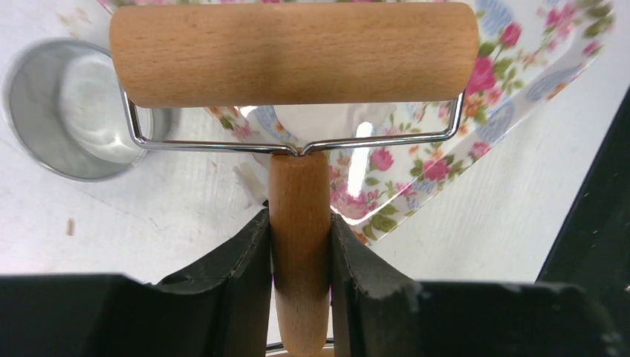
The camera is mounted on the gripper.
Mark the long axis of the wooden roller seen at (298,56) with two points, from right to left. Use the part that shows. (476,55) and (113,60)
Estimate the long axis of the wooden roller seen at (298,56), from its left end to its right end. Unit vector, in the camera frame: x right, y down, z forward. (1.00, -0.02, 0.02)
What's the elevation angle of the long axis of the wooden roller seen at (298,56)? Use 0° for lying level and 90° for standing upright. 4°
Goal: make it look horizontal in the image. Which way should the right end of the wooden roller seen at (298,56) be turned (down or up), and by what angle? turn it down by 1°
